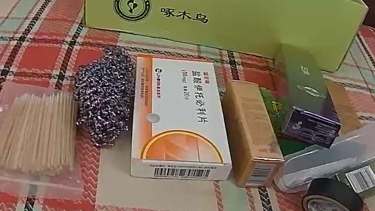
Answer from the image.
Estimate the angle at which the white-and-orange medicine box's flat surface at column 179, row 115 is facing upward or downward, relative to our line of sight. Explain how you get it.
Normal (right, down, forward): (0.15, -0.72, -0.68)
Result: Up by 45°
